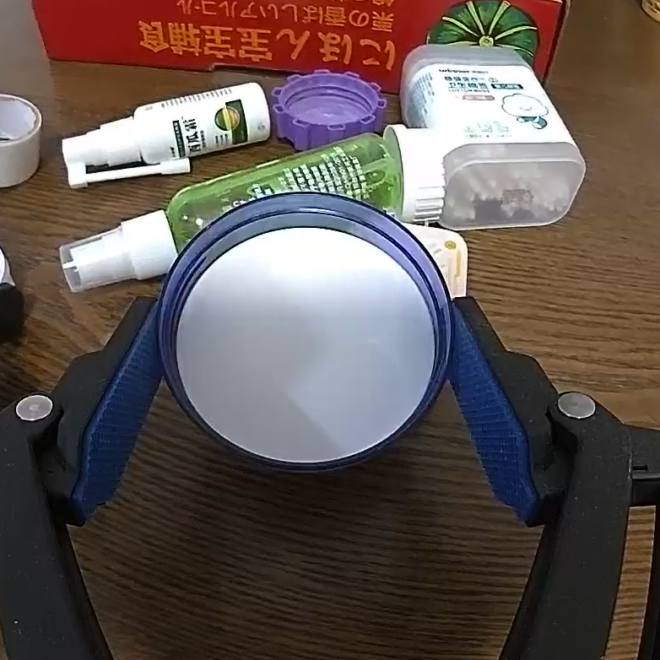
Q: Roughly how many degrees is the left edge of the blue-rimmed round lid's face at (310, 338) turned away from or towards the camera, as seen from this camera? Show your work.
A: Normal (right, down, forward): [0.12, -0.23, -0.97]
Result: Towards by 5°.
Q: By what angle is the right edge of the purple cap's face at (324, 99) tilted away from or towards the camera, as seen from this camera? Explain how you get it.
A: Normal (right, down, forward): [0.04, -0.50, -0.86]
Result: Away by 2°.
